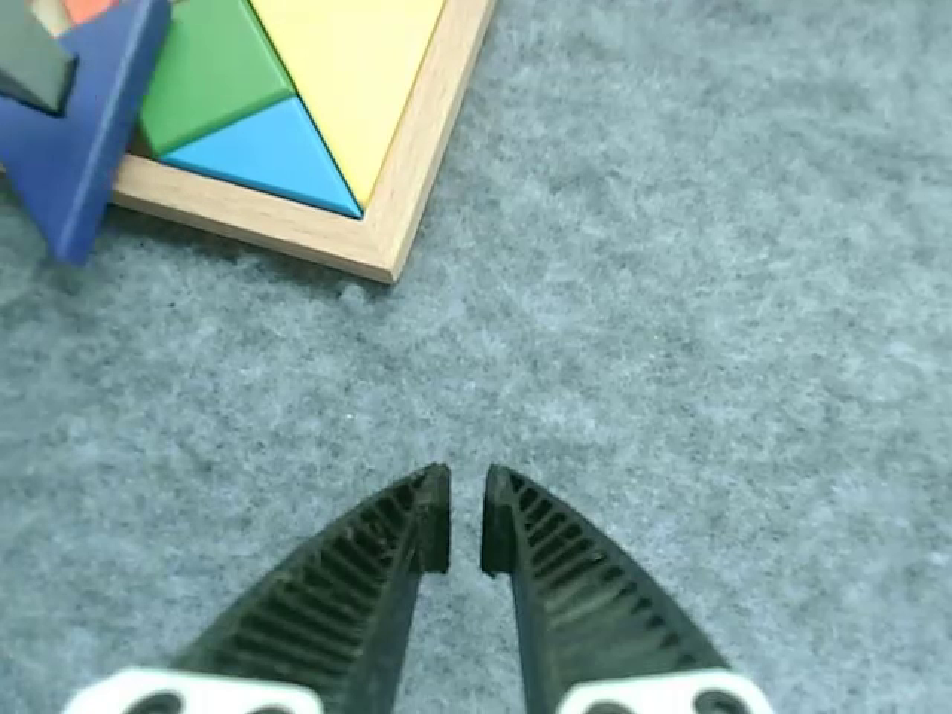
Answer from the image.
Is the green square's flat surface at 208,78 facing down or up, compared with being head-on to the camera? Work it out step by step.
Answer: Normal (right, down, forward): [0.01, -0.21, -0.98]
Result: Up.
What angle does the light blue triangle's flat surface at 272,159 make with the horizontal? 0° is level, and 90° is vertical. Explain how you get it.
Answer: Normal (right, down, forward): [0.00, -0.23, -0.97]
Up: [0.01, -0.24, -0.97]
Result: 1 degree.
